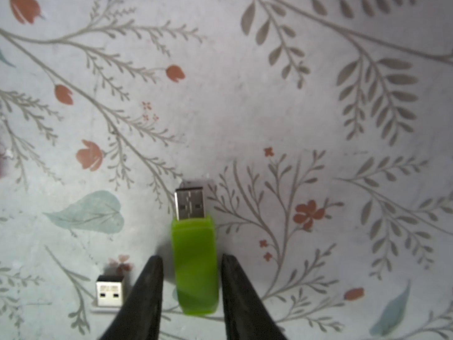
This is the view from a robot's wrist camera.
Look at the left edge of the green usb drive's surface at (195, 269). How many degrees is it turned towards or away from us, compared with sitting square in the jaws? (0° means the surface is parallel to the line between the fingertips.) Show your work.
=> Normal (right, down, forward): [0.20, 0.29, -0.94]
Line between the fingertips: [0.99, 0.00, 0.16]
Result: 3° towards us.
